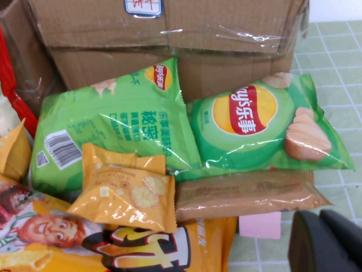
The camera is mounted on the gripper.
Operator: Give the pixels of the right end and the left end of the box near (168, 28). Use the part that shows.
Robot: (304, 28) and (31, 28)
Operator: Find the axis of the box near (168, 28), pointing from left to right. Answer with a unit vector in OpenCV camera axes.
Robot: x=0.98, y=0.06, z=-0.18
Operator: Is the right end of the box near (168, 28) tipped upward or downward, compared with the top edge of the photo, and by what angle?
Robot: 0 degrees.
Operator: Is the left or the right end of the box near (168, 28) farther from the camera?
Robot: The left end.
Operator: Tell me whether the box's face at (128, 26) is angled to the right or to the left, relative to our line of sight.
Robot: To the left.
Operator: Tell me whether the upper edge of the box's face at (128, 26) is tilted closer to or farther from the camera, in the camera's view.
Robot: Closer to the camera.
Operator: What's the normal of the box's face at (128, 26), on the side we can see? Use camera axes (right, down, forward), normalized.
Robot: x=-0.18, y=0.75, z=-0.64
